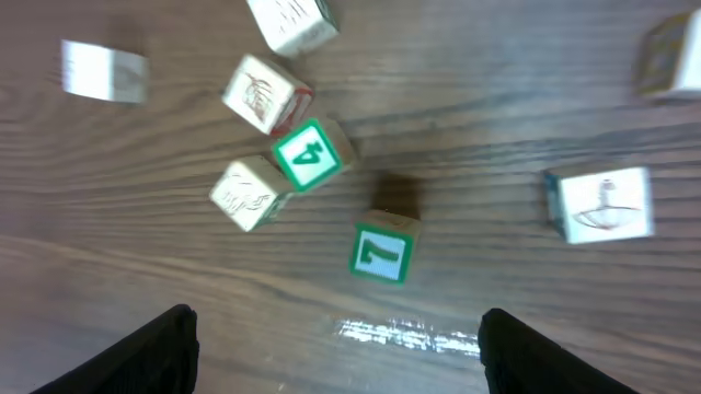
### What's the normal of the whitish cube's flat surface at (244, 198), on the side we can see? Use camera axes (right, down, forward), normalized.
x=-0.32, y=0.20, z=-0.93

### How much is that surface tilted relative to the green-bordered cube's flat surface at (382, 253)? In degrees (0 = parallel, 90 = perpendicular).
2°

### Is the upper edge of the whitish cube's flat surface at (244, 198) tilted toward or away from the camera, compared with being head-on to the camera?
toward

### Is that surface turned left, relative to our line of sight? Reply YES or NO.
YES

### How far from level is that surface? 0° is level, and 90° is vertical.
3°

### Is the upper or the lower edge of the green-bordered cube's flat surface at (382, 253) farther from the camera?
lower

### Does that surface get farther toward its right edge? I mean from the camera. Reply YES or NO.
NO

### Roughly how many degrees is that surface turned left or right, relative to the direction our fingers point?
left by 17°

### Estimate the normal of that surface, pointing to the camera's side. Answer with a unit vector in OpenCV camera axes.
x=-0.28, y=0.18, z=-0.94

